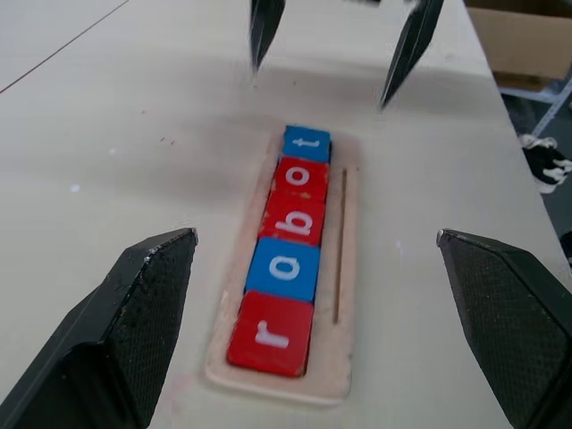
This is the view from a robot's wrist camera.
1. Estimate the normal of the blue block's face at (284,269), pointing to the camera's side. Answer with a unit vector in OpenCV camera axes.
[0.09, -0.65, -0.76]
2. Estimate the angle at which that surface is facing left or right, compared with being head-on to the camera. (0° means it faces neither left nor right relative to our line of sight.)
Right by 6 degrees.
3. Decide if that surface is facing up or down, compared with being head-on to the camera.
Up.
